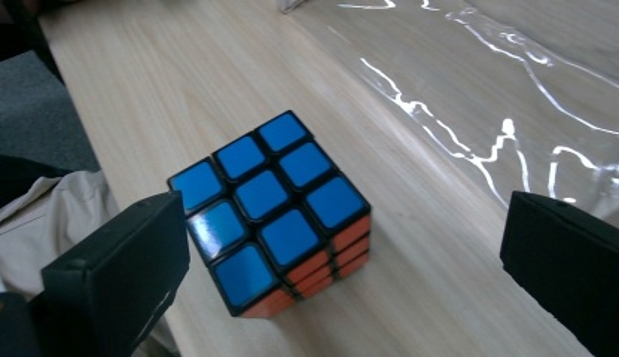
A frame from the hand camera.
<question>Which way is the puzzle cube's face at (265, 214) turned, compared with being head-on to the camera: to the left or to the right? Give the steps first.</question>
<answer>Normal (right, down, forward): (-0.10, -0.40, -0.91)
Result: left</answer>
